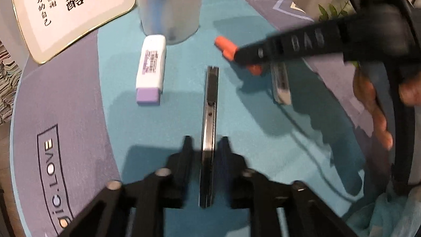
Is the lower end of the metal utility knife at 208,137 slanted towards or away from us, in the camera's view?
towards
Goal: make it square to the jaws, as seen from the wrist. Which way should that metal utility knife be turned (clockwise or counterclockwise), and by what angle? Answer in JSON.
{"turn": "CCW", "degrees": 3}
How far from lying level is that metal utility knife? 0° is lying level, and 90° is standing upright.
4°
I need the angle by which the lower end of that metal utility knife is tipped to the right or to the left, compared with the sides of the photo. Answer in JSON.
{"direction": "left", "degrees": 3}
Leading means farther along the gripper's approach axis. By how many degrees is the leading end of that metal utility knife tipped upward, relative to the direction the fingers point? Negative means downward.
49
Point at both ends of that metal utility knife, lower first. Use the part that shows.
205,208 and 212,65
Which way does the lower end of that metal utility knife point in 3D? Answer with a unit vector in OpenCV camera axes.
(-0.04, 0.94, -0.34)
